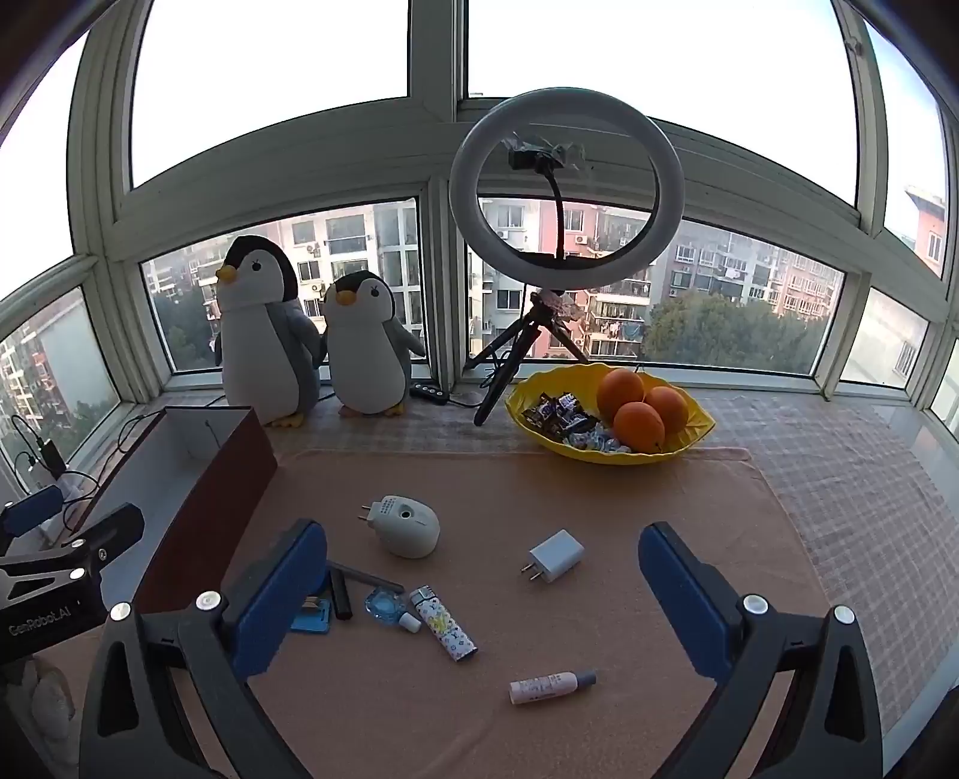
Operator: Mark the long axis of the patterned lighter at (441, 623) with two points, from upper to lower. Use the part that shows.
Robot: (416, 589) and (468, 657)
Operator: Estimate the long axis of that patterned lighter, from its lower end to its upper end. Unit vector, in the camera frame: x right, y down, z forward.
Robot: x=-0.59, y=-0.43, z=0.68
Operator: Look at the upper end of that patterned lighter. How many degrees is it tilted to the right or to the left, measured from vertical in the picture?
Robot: 37° left
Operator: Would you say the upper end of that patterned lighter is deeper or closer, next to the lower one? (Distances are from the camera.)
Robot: Deeper
